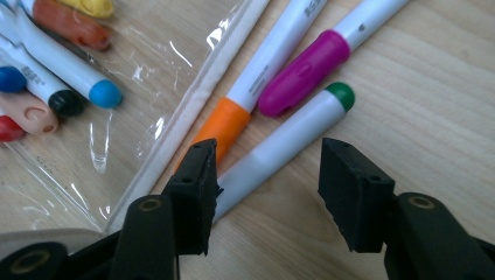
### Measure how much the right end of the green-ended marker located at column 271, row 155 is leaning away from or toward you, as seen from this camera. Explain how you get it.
Ends: right column 337, row 98; left column 207, row 210
Axis, left to right (right, down, forward): x=0.76, y=-0.65, z=-0.03
Result: 0 degrees

